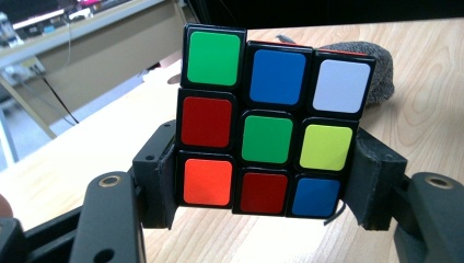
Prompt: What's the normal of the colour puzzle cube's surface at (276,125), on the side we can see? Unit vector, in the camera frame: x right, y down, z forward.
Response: [-0.01, 0.24, -0.97]

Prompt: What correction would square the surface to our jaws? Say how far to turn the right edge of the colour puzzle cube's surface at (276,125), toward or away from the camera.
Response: Turn it 1 deg away from the camera

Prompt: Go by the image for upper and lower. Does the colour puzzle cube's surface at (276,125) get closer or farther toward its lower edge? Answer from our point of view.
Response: Farther

